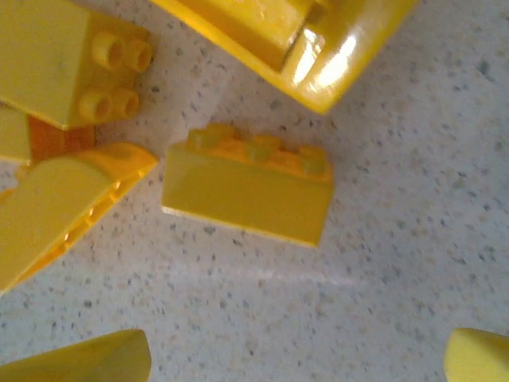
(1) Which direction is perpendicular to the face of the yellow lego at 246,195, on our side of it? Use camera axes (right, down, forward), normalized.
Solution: [-0.19, 0.23, -0.96]
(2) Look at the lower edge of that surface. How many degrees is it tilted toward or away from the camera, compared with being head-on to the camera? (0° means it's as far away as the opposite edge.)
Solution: 14 degrees away
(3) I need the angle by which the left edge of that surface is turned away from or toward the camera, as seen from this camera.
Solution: 12 degrees away
